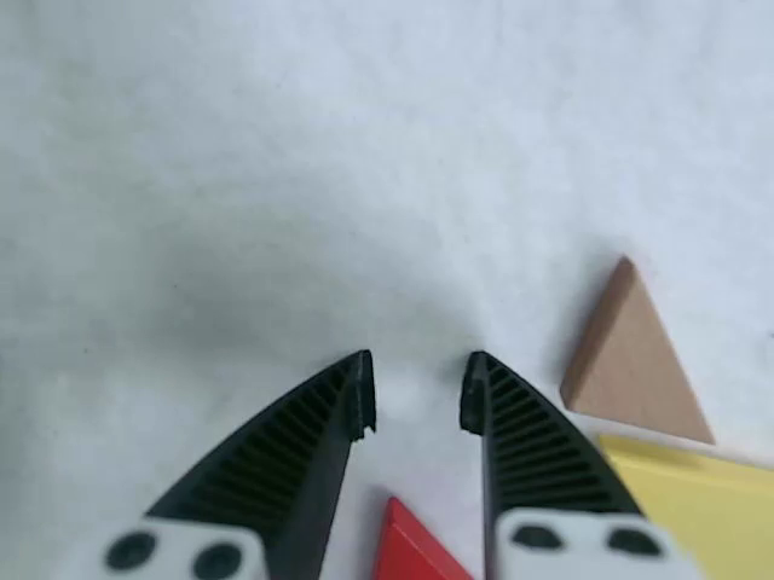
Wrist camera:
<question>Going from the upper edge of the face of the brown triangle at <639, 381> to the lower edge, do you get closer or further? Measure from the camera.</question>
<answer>Further.</answer>
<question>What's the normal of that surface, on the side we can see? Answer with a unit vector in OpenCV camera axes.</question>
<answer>(-0.11, 0.40, -0.91)</answer>
